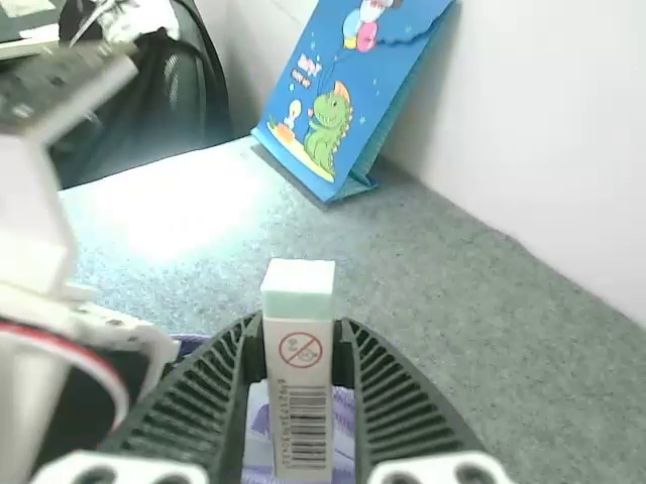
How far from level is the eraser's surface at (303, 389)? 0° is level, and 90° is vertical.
75 deg.
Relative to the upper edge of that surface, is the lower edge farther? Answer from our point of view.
Yes.
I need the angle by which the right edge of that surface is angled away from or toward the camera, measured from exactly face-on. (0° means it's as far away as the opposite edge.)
Toward by 6 deg.
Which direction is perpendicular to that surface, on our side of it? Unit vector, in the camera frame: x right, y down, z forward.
[-0.05, 0.46, -0.89]
